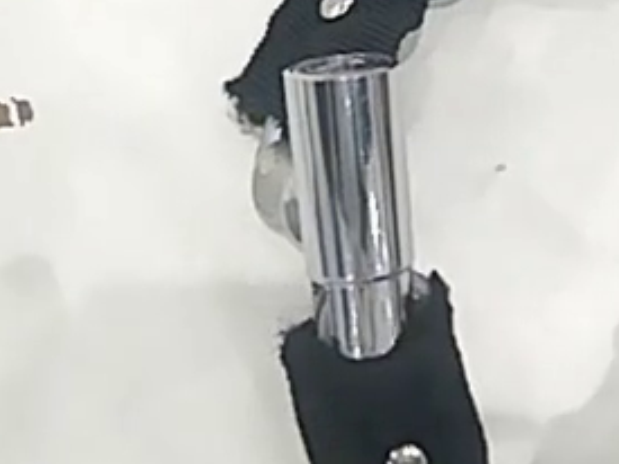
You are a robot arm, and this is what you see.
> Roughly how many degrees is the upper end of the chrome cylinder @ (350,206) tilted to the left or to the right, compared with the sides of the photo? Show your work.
Ends: upper (335,56); lower (365,358)
Result: 6° left
